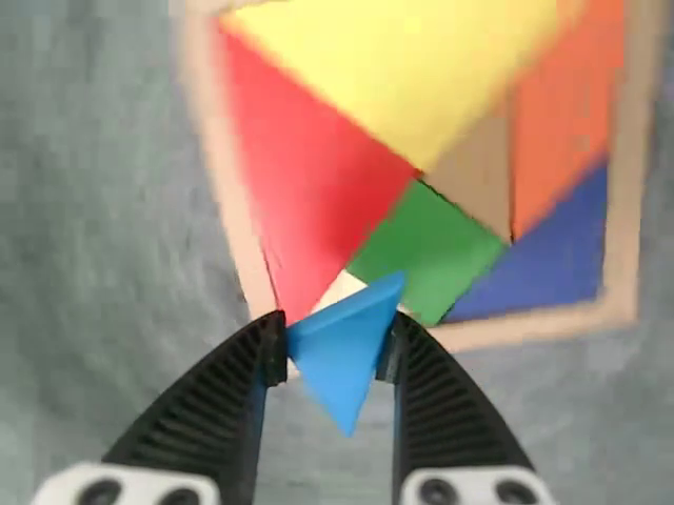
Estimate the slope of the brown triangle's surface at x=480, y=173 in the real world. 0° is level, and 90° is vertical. 1 degree.
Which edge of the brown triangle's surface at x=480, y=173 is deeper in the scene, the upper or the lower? Lower.
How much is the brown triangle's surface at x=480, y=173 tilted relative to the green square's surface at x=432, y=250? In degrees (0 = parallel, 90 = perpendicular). 1 degree.
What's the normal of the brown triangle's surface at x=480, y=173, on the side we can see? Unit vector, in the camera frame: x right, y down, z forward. [-0.04, 0.41, -0.91]
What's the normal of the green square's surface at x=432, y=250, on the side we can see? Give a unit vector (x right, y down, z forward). [-0.05, 0.40, -0.91]
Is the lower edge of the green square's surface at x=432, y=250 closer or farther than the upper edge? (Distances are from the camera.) Farther.
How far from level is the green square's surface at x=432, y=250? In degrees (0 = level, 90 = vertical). 0 degrees.
